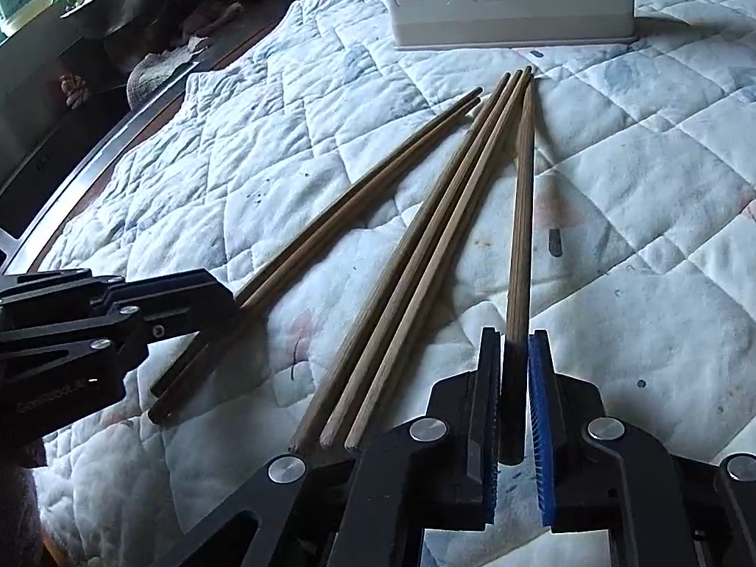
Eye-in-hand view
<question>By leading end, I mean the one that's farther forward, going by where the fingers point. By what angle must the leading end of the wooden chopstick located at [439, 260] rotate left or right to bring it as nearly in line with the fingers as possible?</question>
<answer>turn it 19 degrees left</answer>
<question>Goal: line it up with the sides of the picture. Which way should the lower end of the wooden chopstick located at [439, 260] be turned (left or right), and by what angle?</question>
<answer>turn it 25 degrees right</answer>
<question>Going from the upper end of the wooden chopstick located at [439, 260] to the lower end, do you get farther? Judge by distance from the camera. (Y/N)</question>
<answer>N</answer>
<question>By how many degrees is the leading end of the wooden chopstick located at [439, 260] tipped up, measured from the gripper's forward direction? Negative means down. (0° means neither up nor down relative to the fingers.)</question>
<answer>34</answer>
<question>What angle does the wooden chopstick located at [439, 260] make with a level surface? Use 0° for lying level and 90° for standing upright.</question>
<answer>0 degrees</answer>
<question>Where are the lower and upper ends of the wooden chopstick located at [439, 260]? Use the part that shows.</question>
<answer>[354, 451] and [531, 71]</answer>
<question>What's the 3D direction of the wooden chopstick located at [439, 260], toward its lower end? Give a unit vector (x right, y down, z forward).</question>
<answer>[-0.43, 0.79, -0.44]</answer>
